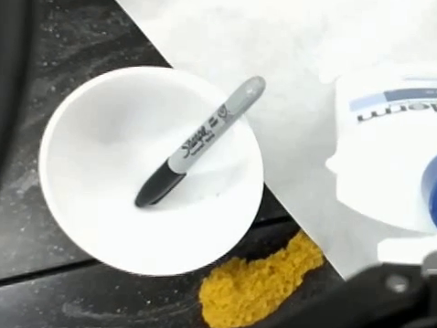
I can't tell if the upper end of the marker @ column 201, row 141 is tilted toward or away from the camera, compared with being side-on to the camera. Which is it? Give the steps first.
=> Ends: upper column 262, row 77; lower column 138, row 207
Axis, lower to upper (right, down, forward): x=0.48, y=-0.48, z=-0.73
Result: Toward the camera
